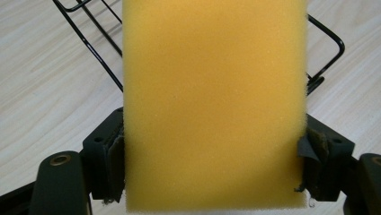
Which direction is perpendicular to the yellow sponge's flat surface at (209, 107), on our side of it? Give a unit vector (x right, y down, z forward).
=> (0.01, 0.07, -1.00)
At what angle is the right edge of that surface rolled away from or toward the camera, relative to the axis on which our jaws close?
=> 1 degree away from the camera.
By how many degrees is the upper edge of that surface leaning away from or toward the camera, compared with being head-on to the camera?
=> 4 degrees toward the camera.
